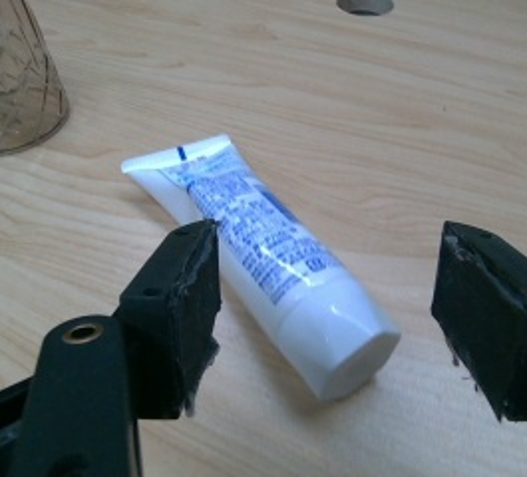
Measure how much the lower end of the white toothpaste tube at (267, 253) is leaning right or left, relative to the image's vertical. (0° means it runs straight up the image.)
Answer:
Right by 39°.
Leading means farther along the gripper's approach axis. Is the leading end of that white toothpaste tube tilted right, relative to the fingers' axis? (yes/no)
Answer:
No.
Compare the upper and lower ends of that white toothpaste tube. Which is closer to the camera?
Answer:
The lower end.
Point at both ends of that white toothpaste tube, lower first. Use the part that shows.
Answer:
(369, 377) and (165, 128)
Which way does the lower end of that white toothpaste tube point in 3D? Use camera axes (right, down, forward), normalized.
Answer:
[0.50, 0.60, -0.63]
